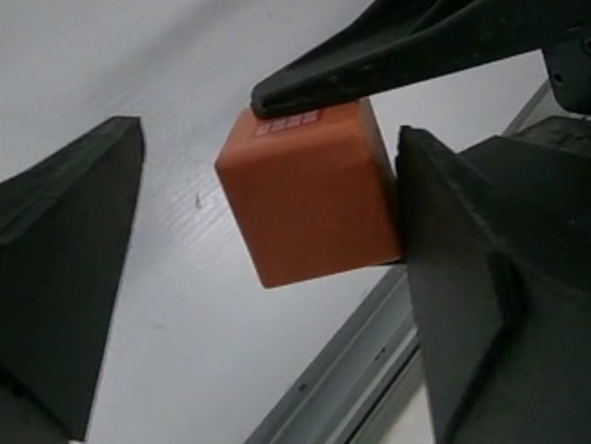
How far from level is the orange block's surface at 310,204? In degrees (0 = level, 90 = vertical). 46°
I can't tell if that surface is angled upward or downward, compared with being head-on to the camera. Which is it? Down
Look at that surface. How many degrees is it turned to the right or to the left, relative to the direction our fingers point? Left by 7°
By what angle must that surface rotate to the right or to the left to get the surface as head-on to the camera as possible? Turn it right by 5°
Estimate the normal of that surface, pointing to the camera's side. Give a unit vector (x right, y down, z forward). (-0.10, 0.52, -0.85)
